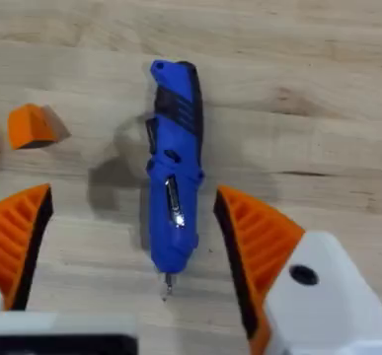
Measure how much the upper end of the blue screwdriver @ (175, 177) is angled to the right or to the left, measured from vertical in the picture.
2 degrees to the right
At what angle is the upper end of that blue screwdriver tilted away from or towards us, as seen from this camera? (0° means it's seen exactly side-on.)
4 degrees towards us
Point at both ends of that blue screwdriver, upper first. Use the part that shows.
(178, 60) and (171, 294)
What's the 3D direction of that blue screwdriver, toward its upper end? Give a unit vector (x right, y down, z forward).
[0.03, -1.00, -0.06]
